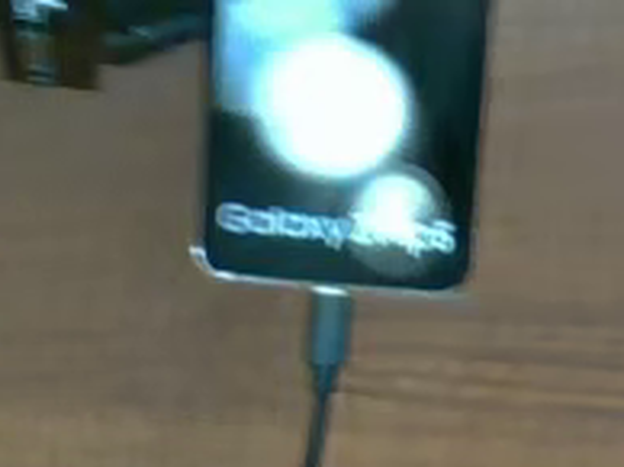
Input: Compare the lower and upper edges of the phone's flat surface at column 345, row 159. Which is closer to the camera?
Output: Lower
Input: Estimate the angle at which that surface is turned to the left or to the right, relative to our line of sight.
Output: Right by 12 degrees
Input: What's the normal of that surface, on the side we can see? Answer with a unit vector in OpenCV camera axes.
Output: (0.17, -0.19, -0.97)
